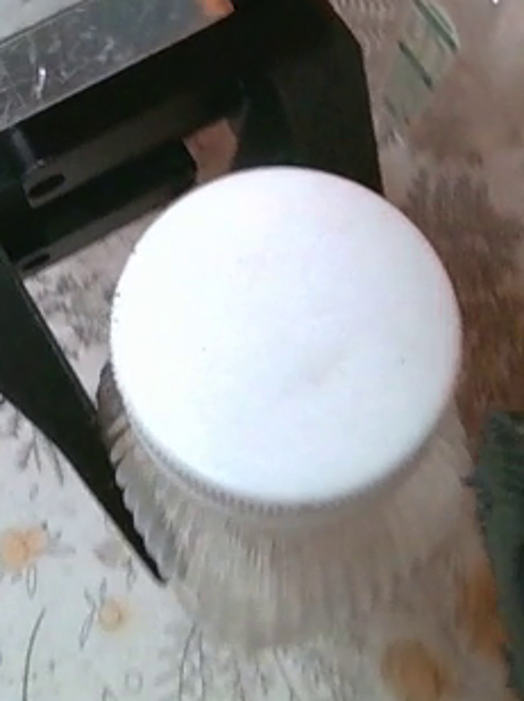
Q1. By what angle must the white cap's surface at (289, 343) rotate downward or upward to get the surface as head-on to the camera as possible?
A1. Turn it down by 12 deg

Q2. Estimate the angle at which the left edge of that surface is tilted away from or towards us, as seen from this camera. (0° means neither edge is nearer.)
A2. Towards by 6 deg

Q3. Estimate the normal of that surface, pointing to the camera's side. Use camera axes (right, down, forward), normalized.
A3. [0.08, -0.19, -0.98]

